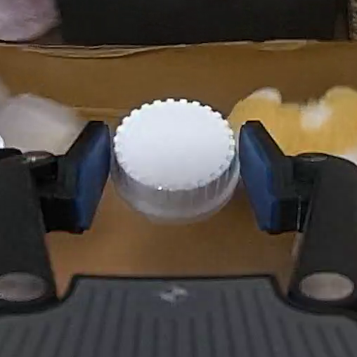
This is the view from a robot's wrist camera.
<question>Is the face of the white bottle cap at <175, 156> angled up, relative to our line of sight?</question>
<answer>Yes.</answer>
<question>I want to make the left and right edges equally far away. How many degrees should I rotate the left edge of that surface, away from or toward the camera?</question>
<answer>Turn it toward the camera by 5°.</answer>
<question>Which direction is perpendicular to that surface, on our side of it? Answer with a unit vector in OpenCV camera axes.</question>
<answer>(-0.06, -0.59, -0.80)</answer>
